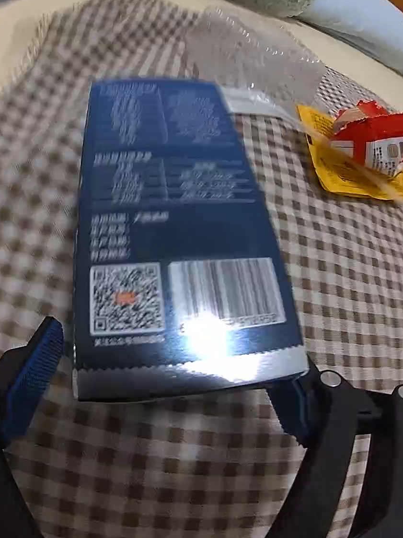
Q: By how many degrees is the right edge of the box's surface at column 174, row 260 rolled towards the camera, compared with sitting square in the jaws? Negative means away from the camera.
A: -1
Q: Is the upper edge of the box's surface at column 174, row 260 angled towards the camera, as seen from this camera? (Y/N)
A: N
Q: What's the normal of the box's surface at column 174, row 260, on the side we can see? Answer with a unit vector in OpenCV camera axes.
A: (0.18, -0.42, -0.89)
